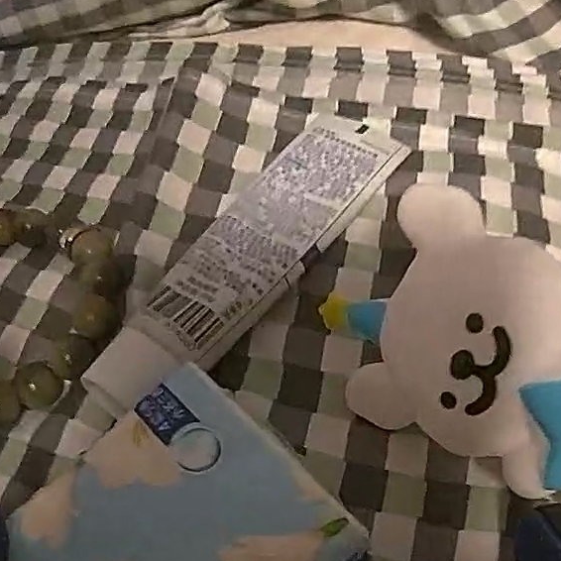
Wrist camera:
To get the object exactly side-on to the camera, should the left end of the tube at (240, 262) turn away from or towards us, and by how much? turn it away from us by 35°
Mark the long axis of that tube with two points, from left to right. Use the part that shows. (100, 405) and (383, 123)
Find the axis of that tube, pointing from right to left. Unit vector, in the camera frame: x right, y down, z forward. x=-0.58, y=0.62, z=-0.53
